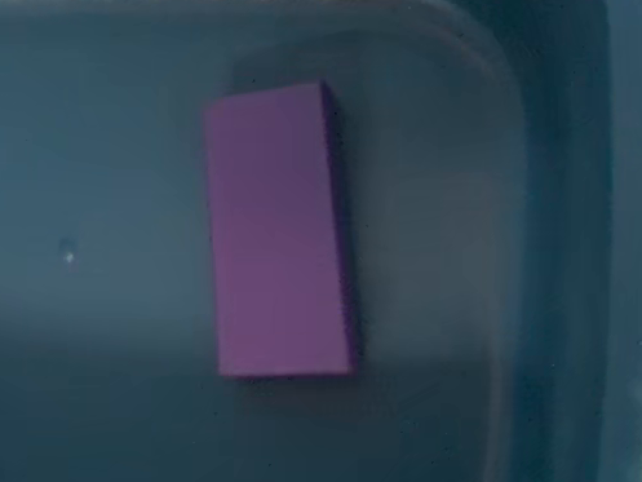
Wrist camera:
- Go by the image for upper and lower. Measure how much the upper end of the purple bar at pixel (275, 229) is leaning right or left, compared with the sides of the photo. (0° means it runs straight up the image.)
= 5° left.
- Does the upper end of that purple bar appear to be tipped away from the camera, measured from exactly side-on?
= Yes.
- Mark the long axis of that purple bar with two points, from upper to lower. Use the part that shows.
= (262, 87) and (289, 376)
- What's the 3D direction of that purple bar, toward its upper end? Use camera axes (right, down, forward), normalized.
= [-0.09, -0.99, 0.14]
